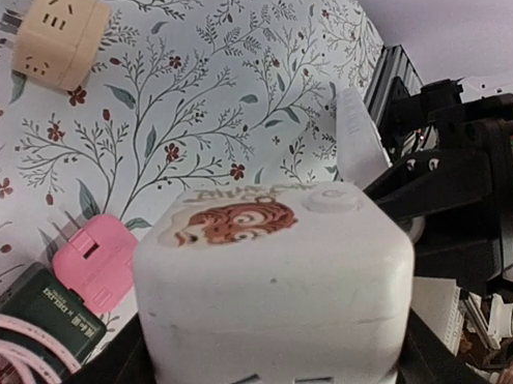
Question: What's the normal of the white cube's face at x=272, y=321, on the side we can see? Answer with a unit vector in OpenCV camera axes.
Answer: [-0.03, 0.23, -0.97]

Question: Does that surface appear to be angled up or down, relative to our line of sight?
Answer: Down.

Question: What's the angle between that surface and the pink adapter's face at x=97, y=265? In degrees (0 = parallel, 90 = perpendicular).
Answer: 47 degrees.

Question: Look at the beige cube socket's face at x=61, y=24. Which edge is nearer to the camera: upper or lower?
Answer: Lower.

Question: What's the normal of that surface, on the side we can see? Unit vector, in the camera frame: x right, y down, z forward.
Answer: [0.64, -0.11, -0.76]

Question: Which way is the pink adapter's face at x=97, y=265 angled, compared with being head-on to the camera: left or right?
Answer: Right.

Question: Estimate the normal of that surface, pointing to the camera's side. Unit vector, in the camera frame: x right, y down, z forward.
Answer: [0.64, -0.15, -0.75]

